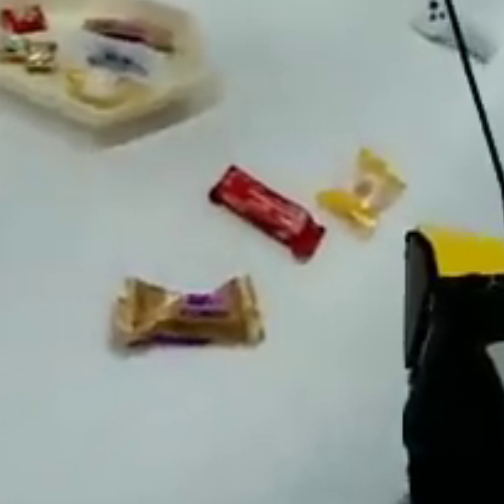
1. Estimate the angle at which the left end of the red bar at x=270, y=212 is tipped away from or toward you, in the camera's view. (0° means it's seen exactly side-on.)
5 degrees away from me.
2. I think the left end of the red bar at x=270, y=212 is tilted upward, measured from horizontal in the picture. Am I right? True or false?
True.
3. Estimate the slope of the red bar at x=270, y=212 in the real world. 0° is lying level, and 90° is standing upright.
3 degrees.
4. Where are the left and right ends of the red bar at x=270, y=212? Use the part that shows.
x=220, y=178 and x=320, y=244
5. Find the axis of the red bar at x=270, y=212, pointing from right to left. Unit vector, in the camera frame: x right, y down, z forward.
x=-0.81, y=-0.59, z=0.07
